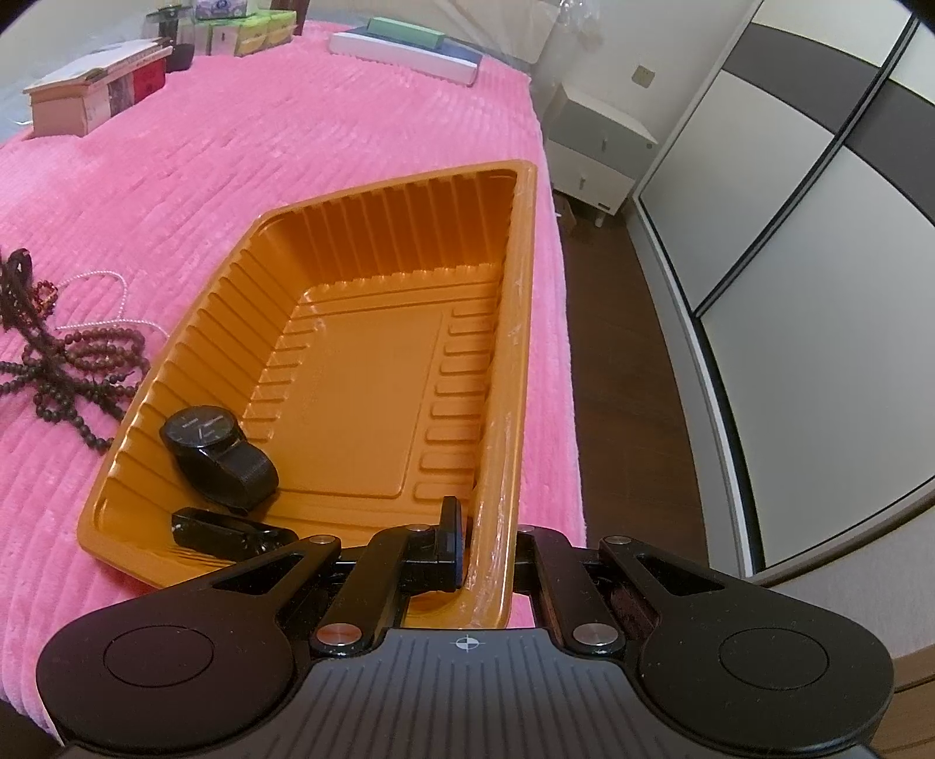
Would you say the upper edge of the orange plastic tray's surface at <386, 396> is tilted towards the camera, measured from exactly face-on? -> No.
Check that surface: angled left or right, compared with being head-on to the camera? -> Left.
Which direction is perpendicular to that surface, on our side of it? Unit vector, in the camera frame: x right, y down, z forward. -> x=-0.20, y=-0.61, z=-0.77
